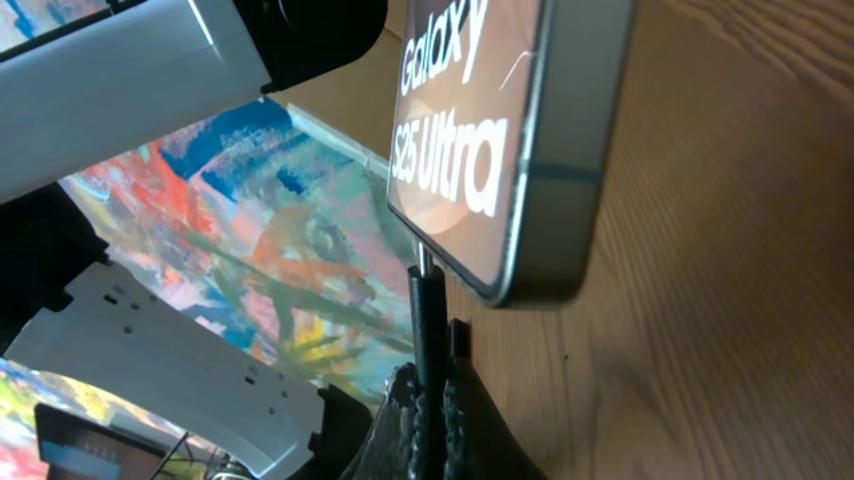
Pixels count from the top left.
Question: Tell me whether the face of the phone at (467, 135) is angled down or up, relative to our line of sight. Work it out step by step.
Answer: Normal (right, down, forward): (-0.97, -0.08, -0.25)
Result: Up

